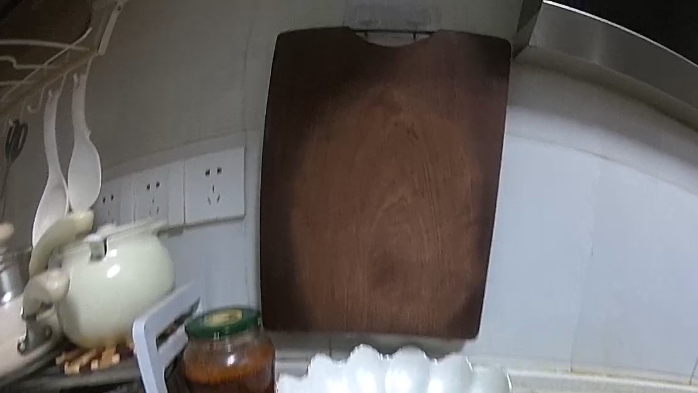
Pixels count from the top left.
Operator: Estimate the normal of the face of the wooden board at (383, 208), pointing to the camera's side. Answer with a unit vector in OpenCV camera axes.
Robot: x=-0.13, y=-0.03, z=-0.99
